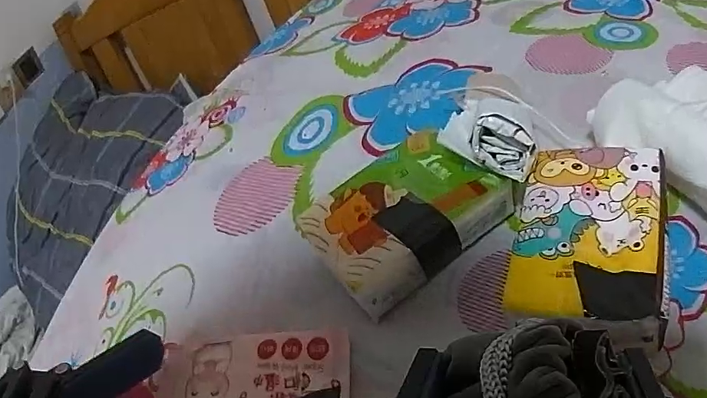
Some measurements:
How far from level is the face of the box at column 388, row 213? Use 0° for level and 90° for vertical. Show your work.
Normal (right, down, forward): (-0.33, -0.63, -0.70)
Up: (-0.37, -0.69, -0.62)
Result: 6 deg
